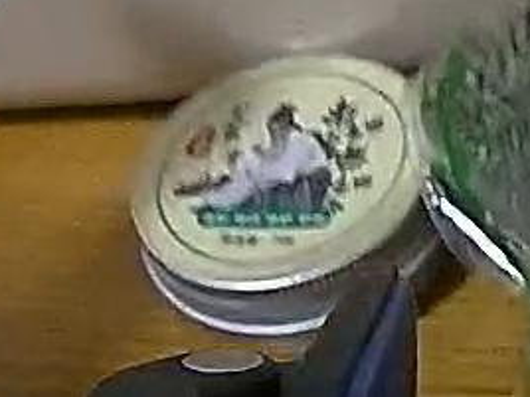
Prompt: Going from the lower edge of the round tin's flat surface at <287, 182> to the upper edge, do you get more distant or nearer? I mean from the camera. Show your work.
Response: Normal (right, down, forward): (-0.30, -0.62, -0.72)
Result: more distant

